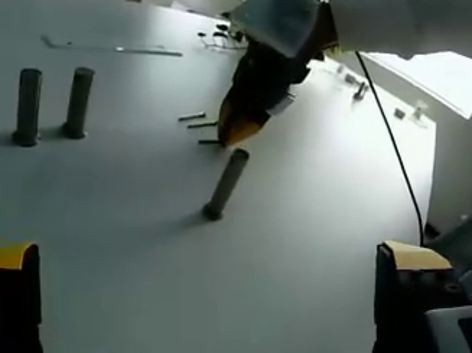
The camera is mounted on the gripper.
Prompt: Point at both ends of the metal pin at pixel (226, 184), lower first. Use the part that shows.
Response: (209, 218) and (243, 149)

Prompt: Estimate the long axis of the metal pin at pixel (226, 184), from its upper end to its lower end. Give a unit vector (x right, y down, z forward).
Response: [-0.37, 0.76, 0.53]

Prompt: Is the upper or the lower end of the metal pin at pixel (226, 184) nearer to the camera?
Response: upper

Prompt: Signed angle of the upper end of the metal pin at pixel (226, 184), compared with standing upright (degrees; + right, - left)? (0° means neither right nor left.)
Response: -1

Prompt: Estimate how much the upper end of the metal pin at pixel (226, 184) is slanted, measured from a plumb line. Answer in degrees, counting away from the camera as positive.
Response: 0

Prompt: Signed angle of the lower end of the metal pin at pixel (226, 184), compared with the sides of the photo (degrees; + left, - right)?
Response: 26

